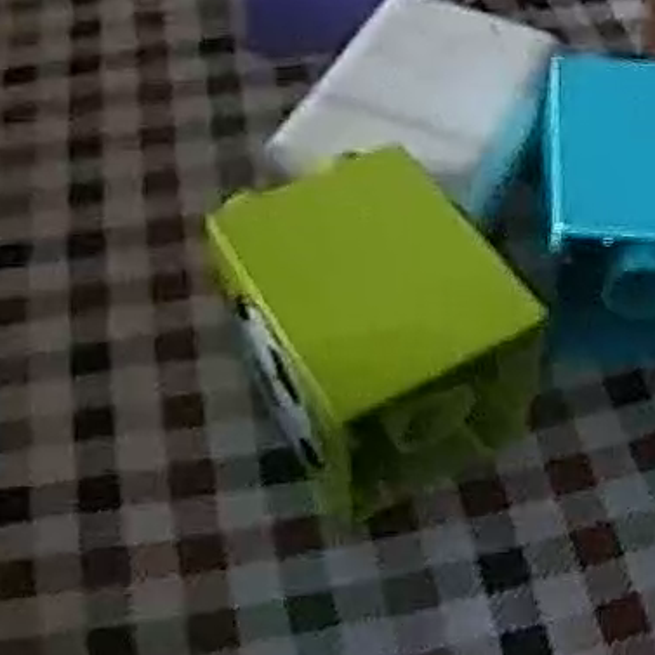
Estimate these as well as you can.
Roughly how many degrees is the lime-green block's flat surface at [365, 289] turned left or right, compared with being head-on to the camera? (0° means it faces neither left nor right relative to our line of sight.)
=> 0°
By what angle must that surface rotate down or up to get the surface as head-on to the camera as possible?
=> Turn it 37° down
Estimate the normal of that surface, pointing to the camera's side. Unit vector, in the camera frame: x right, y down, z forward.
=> (-0.03, -0.58, -0.82)
